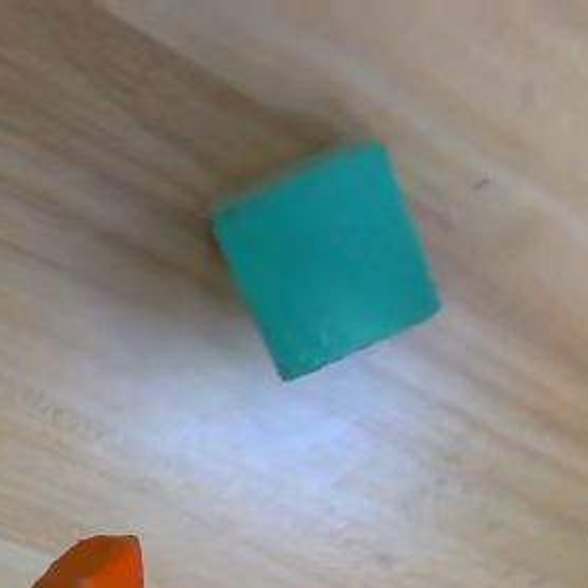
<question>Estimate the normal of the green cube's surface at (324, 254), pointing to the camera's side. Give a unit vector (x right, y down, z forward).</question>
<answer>[0.09, 0.18, -0.98]</answer>
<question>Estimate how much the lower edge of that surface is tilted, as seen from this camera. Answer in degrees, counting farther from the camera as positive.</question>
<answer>8</answer>
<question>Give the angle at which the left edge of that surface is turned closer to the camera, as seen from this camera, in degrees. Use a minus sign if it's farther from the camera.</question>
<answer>7</answer>
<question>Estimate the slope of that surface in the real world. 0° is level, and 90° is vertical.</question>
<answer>1°</answer>
